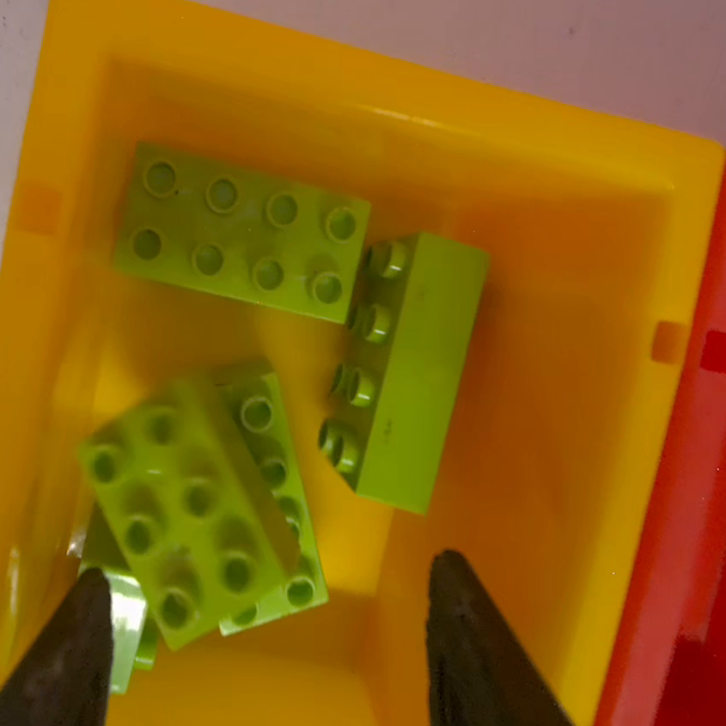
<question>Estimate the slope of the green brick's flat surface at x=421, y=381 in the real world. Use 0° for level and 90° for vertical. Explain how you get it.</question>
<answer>Normal (right, down, forward): [0.33, 0.19, -0.93]
Up: [0.32, 0.22, -0.92]
Result: 2°</answer>
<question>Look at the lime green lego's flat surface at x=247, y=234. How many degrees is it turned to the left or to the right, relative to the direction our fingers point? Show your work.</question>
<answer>Normal (right, down, forward): [0.32, 0.23, -0.92]
Fingers: [-0.19, -0.56, 0.80]
Result: To the right by 6°</answer>
